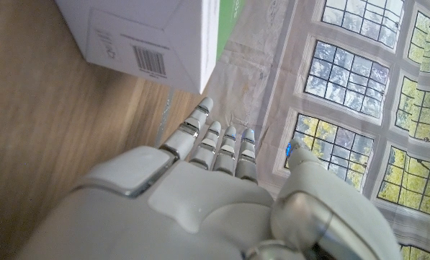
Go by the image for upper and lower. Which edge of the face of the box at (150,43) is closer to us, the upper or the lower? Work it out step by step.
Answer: Normal (right, down, forward): [-0.27, 0.76, -0.59]
Result: upper
